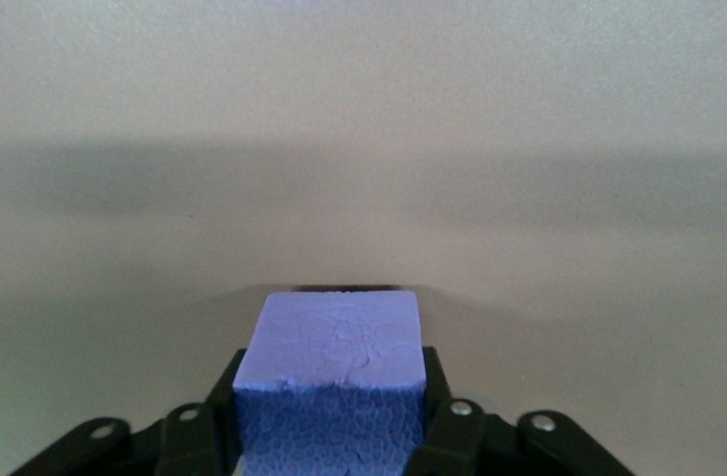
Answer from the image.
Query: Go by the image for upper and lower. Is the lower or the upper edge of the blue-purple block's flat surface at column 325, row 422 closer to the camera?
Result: Upper.
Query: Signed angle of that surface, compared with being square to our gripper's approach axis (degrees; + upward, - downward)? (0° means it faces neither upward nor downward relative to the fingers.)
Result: -5
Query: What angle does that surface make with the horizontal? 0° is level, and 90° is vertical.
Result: 5 deg.
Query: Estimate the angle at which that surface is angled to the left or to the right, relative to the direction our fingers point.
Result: 0 deg.
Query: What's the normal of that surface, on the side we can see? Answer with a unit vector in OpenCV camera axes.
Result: (0.01, 0.27, -0.96)
